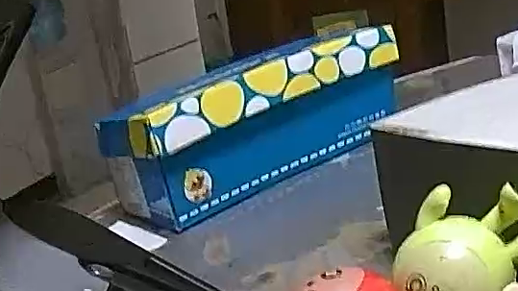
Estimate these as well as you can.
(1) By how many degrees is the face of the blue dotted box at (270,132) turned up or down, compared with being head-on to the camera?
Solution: Down by 10 deg.
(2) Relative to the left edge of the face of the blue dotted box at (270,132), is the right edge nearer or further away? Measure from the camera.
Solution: Further away.
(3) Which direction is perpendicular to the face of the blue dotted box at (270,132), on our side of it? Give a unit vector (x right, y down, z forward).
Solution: x=0.49, y=0.16, z=-0.86
